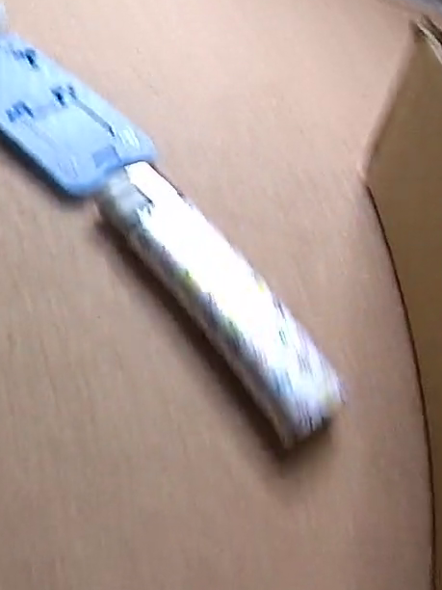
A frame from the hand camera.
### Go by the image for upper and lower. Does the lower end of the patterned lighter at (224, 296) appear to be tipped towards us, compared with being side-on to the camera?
Yes

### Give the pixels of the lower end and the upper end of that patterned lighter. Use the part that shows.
(323, 429) and (109, 175)

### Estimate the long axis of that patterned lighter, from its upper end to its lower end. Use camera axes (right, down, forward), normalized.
x=0.64, y=0.71, z=-0.30

